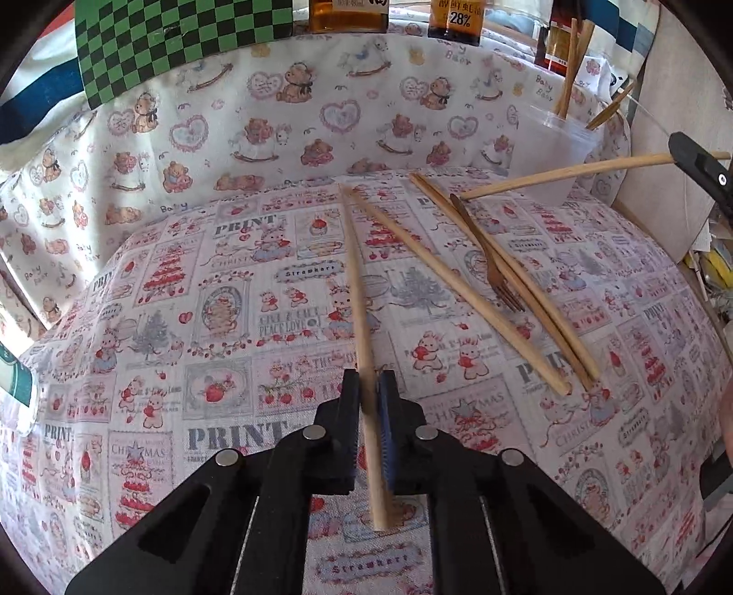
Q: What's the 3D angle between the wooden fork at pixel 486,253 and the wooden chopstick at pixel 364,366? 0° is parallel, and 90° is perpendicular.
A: 6 degrees
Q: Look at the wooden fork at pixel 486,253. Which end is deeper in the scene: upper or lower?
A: The upper end
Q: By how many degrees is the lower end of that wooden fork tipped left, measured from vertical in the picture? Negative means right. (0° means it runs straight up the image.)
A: -26
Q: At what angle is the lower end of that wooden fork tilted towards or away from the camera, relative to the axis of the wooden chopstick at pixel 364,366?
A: 4 degrees away from the camera
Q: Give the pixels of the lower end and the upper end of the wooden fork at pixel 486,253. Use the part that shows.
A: 513,315 and 453,192
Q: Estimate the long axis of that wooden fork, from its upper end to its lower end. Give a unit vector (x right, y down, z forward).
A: x=0.09, y=0.81, z=-0.59
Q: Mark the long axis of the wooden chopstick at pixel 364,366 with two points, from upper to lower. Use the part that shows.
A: 347,199 and 383,530
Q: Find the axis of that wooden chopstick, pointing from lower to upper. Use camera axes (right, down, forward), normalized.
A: x=-0.10, y=-0.74, z=0.66
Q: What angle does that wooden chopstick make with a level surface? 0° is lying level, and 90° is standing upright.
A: 3 degrees
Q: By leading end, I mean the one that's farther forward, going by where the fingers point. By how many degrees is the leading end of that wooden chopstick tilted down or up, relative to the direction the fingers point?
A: 35 degrees up
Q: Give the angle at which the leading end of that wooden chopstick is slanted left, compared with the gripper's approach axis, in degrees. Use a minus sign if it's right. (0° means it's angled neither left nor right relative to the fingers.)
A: 6
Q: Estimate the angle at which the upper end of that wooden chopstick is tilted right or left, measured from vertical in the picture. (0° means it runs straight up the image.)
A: 6 degrees left
